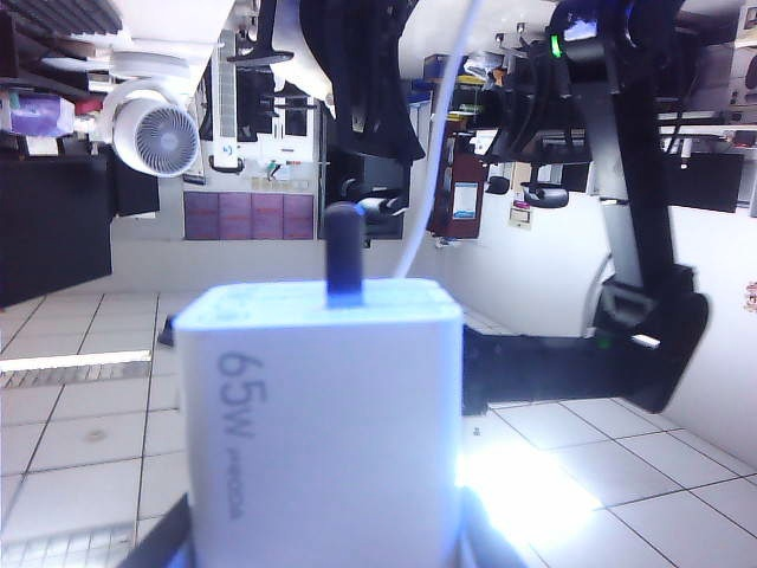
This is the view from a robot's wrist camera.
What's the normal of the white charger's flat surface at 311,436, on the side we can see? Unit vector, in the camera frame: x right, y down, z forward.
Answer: [0.12, 0.15, -0.98]
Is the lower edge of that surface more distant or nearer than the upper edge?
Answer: more distant
